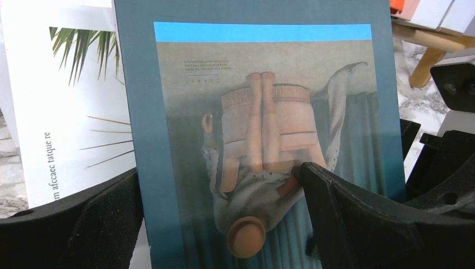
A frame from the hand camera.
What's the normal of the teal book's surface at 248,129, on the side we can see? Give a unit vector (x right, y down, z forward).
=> x=0.30, y=-0.05, z=-0.95
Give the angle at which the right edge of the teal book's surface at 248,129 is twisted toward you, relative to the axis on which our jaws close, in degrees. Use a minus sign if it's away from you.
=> -17
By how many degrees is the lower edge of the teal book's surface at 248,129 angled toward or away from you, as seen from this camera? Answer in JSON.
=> {"direction": "toward", "degrees": 4}
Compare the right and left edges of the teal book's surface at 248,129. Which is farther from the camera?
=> The right edge.
